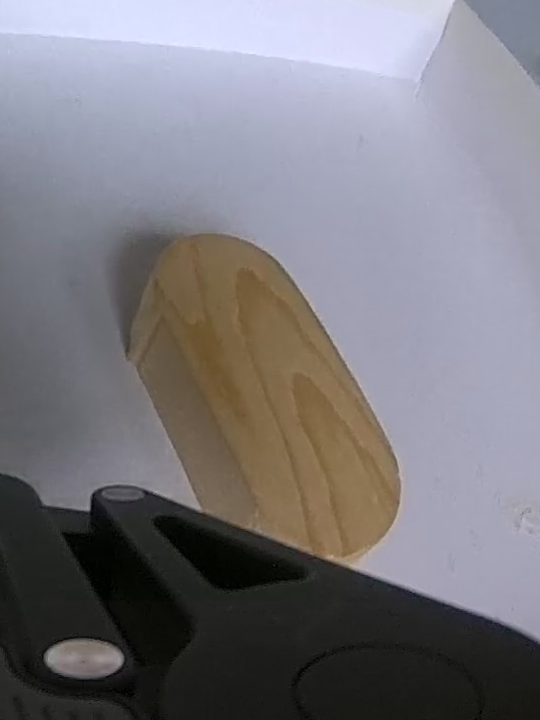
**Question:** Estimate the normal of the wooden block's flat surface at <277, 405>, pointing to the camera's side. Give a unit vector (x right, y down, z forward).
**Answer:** x=0.42, y=-0.55, z=-0.72

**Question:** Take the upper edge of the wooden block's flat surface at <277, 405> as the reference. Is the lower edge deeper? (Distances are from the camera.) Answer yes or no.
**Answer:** No.

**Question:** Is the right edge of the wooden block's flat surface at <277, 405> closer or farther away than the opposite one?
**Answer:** Farther away.

